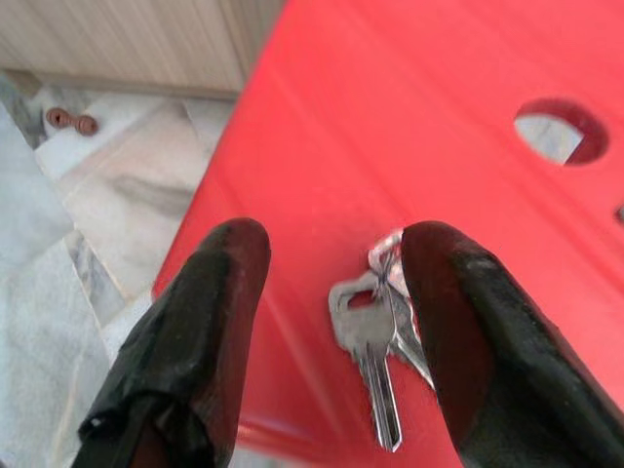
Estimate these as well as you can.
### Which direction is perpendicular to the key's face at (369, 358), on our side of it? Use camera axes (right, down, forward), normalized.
(-0.12, -0.40, -0.91)

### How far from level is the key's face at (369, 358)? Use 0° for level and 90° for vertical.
1°.

